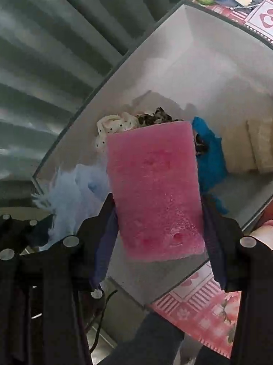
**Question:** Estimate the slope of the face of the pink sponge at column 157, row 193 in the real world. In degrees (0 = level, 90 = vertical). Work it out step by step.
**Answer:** Normal (right, down, forward): x=-0.18, y=0.22, z=-0.96
Up: x=-0.36, y=0.04, z=-0.93
Result: 15 degrees

